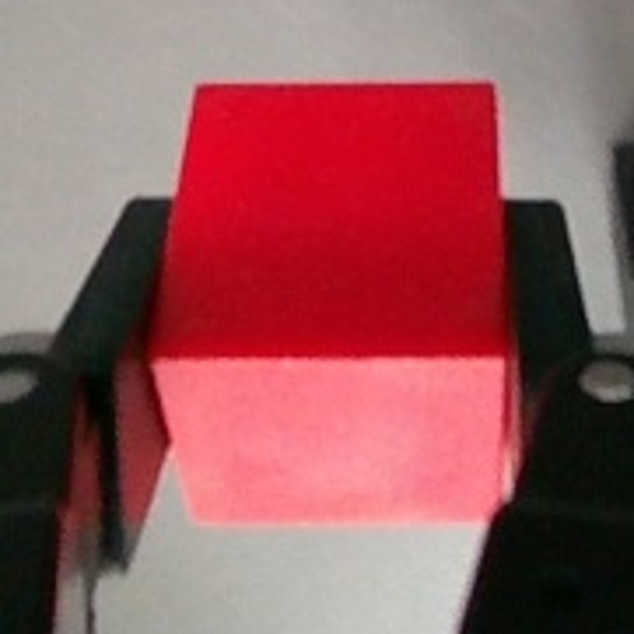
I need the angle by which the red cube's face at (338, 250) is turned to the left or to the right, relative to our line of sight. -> Left by 6°.
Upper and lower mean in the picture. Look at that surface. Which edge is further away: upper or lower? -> Upper.
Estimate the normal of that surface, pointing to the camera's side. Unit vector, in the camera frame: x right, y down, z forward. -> x=-0.10, y=-0.43, z=-0.90
